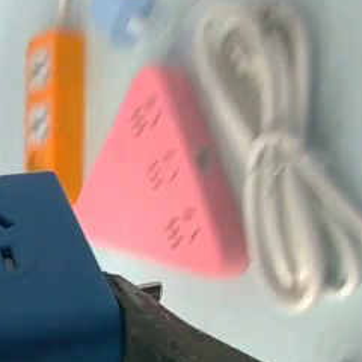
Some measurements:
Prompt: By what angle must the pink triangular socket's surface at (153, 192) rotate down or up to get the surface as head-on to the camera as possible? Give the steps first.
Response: Normal (right, down, forward): x=-0.63, y=-0.08, z=-0.77
Result: Turn it down by 5°.

